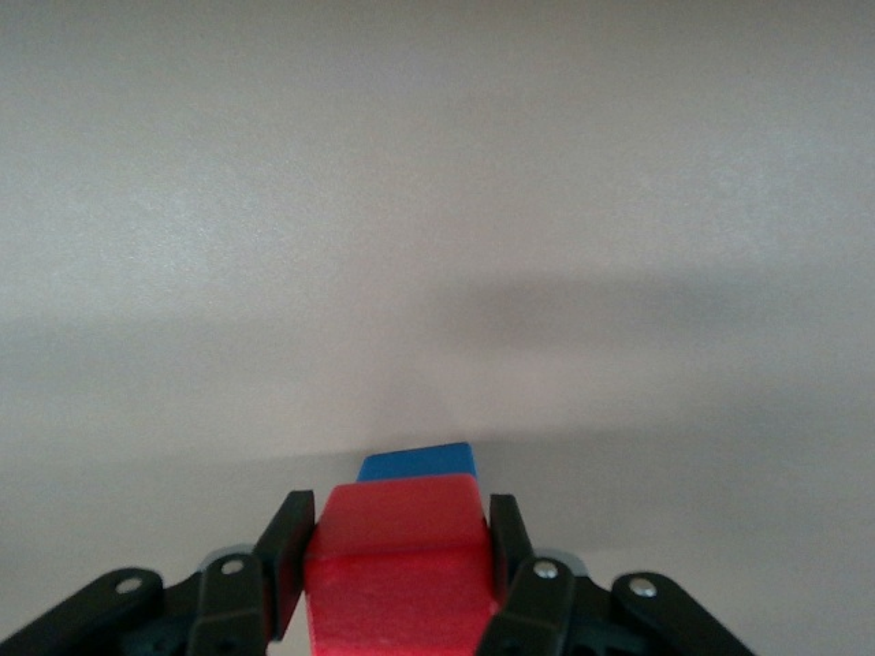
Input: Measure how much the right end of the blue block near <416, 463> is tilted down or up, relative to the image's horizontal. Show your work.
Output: Ends: right <474, 456>; left <356, 469>
Result: 6° up.
